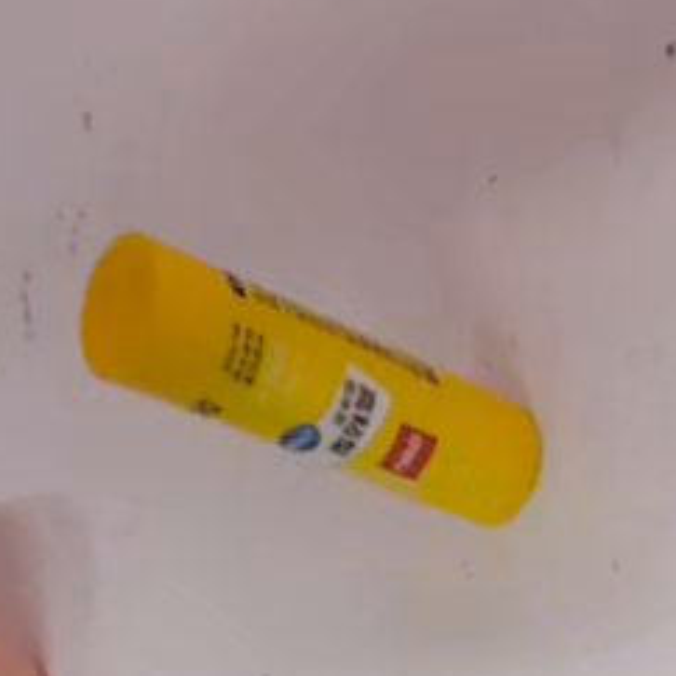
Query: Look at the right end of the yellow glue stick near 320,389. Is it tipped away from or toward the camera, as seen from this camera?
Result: away from the camera
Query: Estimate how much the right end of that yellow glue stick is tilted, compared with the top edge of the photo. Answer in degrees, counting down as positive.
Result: 23
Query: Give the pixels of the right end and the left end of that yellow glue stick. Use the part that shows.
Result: 537,481 and 87,292
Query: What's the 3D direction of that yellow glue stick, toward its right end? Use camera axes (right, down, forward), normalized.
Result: [0.77, 0.30, 0.56]
